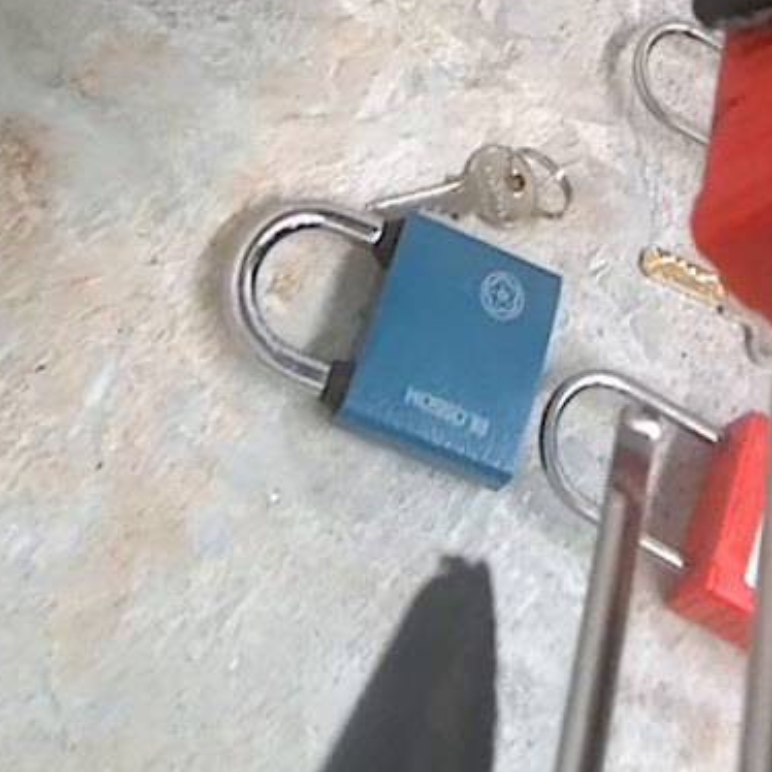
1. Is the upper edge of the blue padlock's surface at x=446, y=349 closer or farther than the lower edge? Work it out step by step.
Normal (right, down, forward): [0.26, -0.23, -0.94]
Result: Farther.
